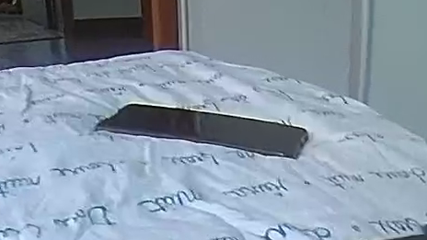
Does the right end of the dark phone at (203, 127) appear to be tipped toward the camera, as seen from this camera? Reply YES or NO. YES
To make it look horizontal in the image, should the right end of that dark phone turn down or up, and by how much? turn it up by 8°
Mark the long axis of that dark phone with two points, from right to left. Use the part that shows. (307, 145) and (98, 115)
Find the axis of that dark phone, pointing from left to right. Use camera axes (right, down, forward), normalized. x=0.96, y=0.10, z=-0.25
